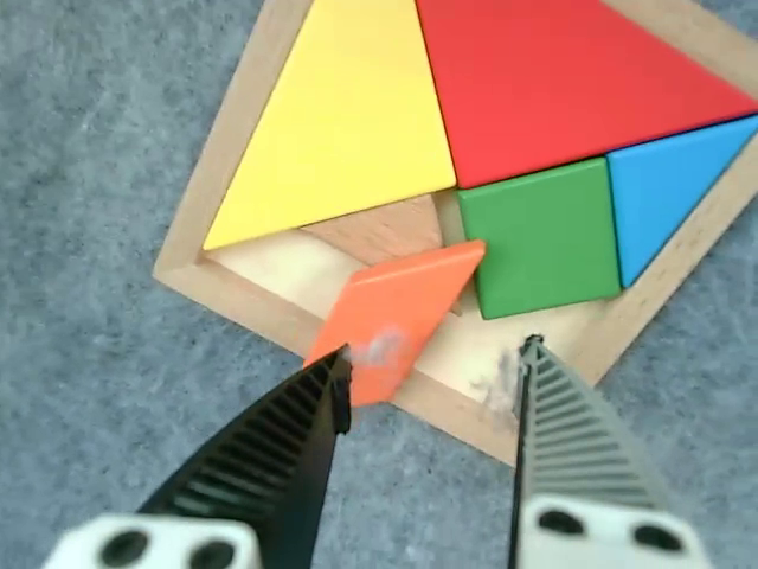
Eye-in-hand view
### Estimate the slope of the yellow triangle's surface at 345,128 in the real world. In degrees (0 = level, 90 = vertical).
0°.

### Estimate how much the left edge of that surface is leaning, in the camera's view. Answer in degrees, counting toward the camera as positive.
-9

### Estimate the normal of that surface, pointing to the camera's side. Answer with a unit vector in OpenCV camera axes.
[-0.09, 0.34, -0.94]

